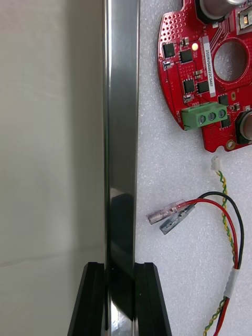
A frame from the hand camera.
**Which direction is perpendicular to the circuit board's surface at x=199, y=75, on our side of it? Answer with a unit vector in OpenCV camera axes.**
(0.21, 0.24, -0.95)

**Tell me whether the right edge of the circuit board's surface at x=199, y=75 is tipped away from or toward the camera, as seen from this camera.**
Away

